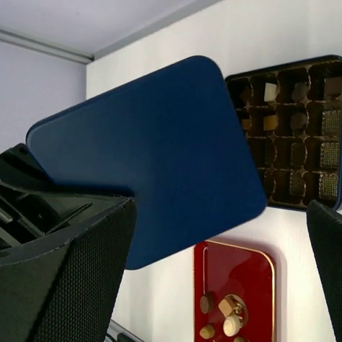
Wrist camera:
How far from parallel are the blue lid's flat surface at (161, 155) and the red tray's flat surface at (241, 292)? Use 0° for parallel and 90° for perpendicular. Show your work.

Normal (right, down, forward): [0.01, 0.32, -0.95]
Other normal: [-0.76, 0.01, -0.65]
Result: 53 degrees

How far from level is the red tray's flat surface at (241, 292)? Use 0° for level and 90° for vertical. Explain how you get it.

Normal (right, down, forward): [-0.76, 0.01, -0.65]
Up: [-0.77, 0.00, -0.64]
Result: 0 degrees

